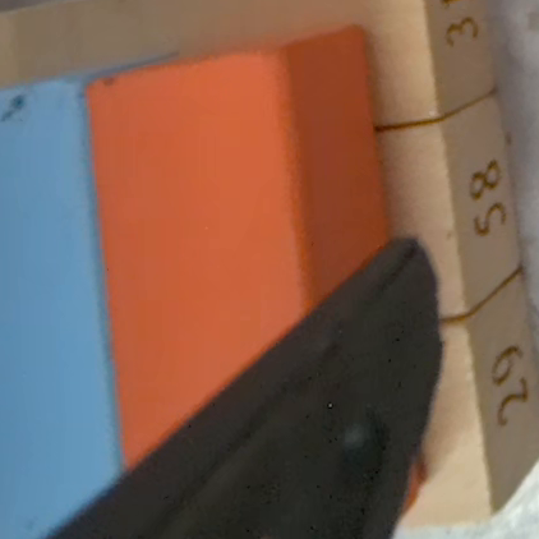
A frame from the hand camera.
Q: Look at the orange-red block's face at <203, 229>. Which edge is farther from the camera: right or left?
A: The left edge.
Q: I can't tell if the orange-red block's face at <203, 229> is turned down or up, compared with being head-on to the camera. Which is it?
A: Down.
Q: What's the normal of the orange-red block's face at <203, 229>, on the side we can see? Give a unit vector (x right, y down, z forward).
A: (-0.65, 0.31, -0.69)
